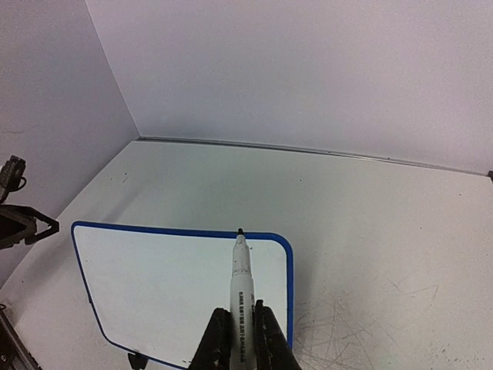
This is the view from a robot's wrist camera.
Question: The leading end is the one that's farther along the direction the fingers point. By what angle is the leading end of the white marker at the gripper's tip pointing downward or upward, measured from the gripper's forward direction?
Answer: 2° down

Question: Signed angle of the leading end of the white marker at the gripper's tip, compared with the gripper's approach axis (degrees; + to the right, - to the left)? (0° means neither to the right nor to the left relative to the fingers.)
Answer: -1

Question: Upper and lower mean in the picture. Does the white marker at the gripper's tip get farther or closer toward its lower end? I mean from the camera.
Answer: Closer

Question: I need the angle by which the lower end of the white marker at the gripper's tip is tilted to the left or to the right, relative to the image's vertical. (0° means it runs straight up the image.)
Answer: 1° right

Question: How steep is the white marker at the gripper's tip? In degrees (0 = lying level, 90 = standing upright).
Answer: 17°

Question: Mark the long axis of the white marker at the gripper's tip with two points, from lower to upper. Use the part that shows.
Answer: 243,369 and 240,229

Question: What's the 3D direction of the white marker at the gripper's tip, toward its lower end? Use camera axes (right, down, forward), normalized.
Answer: [0.03, 0.41, -0.91]

